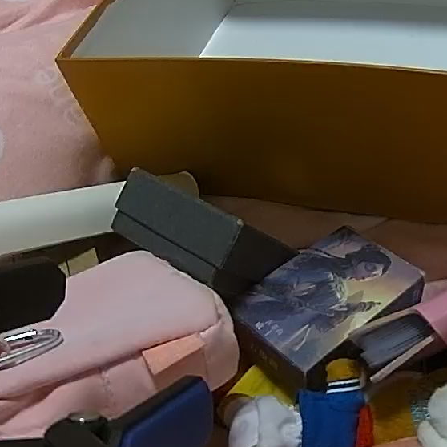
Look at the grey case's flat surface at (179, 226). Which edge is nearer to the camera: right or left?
the right edge
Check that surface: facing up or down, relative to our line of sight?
up
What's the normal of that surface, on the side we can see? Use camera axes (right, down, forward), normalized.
(-0.47, -0.28, -0.84)
